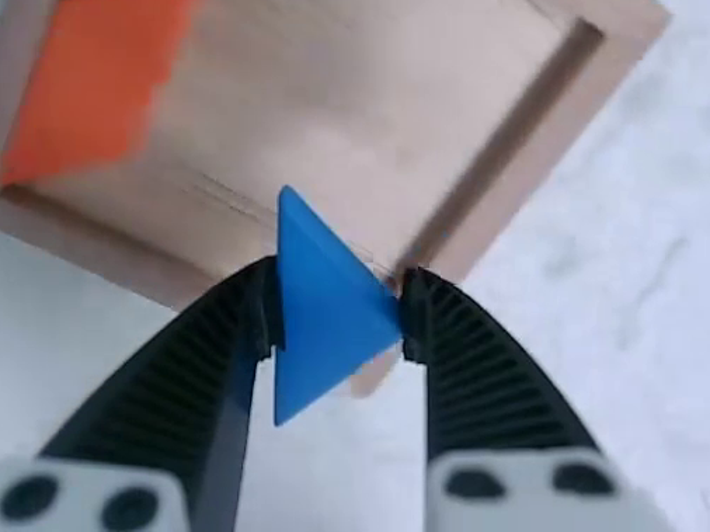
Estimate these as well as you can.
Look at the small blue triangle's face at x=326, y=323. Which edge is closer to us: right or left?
Right

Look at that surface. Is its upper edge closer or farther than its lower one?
Closer

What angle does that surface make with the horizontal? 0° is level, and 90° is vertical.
10°

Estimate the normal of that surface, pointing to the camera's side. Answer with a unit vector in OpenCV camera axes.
(-0.09, 0.44, -0.89)

